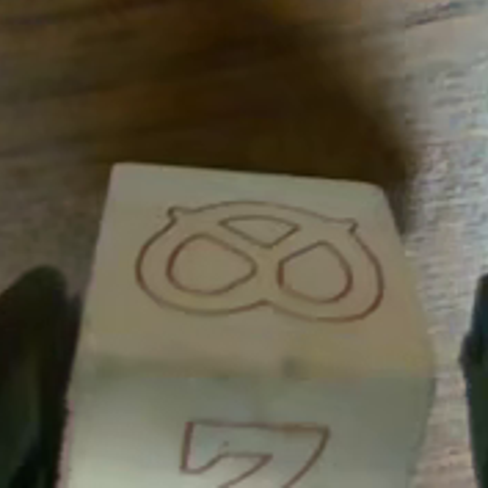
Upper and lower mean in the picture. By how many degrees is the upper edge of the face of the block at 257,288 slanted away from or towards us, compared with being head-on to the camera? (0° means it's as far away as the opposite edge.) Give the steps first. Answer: Normal (right, down, forward): [0.11, -0.78, -0.62]
Result: Away by 49 degrees.
